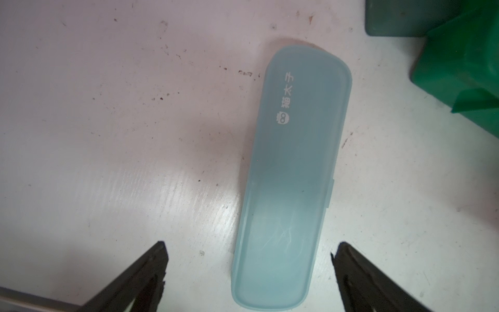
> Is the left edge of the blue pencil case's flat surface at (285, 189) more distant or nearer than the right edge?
Nearer.
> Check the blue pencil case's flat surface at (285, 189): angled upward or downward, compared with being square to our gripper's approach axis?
Up.
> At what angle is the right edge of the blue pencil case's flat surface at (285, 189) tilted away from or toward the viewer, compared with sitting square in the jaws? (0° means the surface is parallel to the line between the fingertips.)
Away by 6 degrees.
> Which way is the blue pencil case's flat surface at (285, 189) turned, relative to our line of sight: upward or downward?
Down.
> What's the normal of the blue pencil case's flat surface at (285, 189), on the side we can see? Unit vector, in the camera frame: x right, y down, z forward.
(0.10, 0.14, -0.99)
